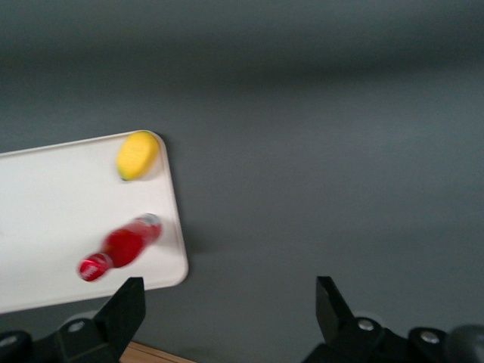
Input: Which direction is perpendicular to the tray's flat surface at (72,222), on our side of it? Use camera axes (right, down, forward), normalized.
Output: x=0.00, y=0.07, z=-1.00
